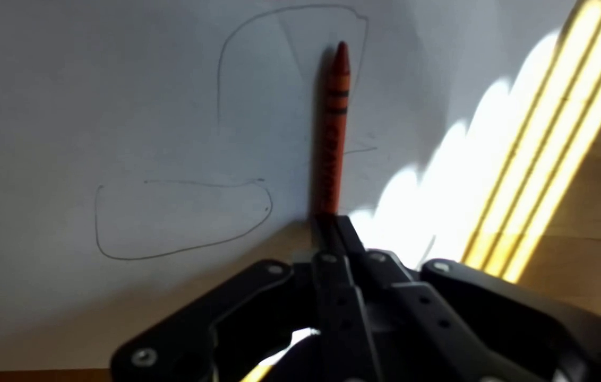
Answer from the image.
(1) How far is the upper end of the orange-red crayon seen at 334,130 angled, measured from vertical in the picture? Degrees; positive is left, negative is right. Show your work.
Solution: Ends: upper 343,41; lower 327,213
Result: -5
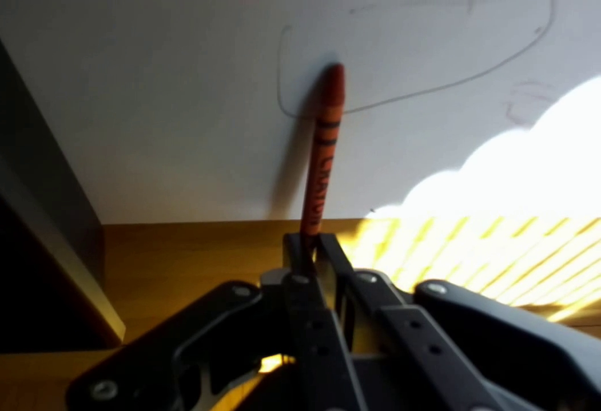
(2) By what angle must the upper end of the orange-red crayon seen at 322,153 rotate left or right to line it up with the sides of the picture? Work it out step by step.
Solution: Ends: upper 338,63; lower 308,236
Result: Turn it 10 degrees left.
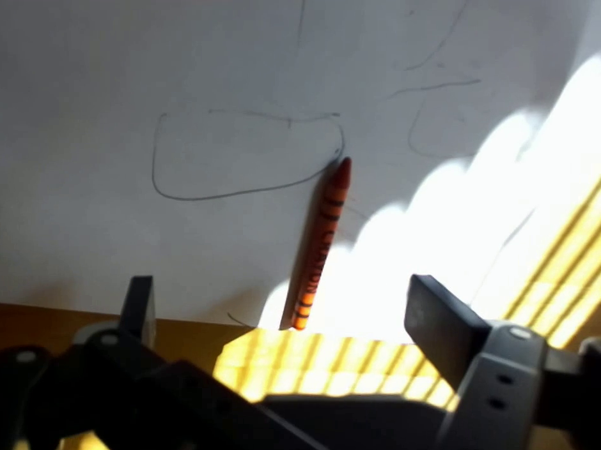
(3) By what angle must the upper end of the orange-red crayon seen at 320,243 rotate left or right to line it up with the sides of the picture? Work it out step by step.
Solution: Ends: upper 345,156; lower 296,329
Result: Turn it 16 degrees left.
